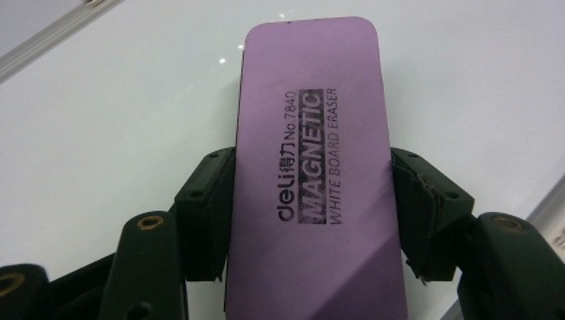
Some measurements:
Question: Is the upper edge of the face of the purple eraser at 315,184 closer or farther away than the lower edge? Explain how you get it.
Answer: Normal (right, down, forward): (-0.08, -0.29, -0.95)
Result: farther away

